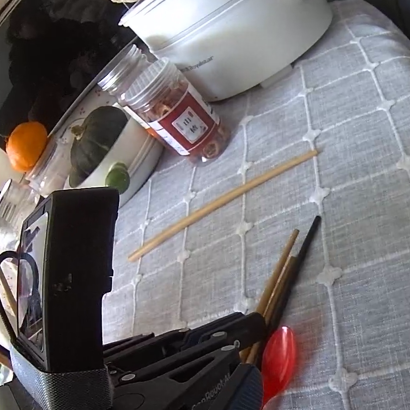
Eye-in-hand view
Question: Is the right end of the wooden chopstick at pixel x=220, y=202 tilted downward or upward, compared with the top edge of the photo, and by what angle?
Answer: 30 deg upward

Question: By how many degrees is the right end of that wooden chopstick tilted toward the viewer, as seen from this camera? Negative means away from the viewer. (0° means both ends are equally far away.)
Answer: 28

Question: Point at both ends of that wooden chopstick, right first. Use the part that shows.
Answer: x=317, y=151 and x=128, y=260

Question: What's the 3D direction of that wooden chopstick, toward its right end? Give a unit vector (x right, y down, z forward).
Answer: [0.77, -0.43, -0.47]

